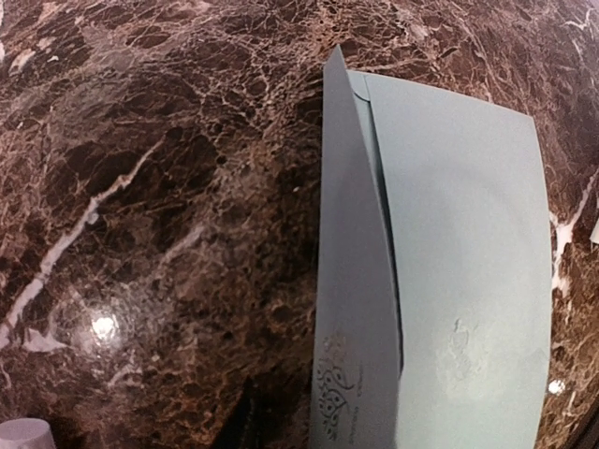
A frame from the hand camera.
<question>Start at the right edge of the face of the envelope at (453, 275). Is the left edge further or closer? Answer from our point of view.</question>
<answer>closer</answer>
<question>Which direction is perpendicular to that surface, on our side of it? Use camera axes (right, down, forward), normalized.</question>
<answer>x=0.18, y=-0.19, z=-0.96</answer>
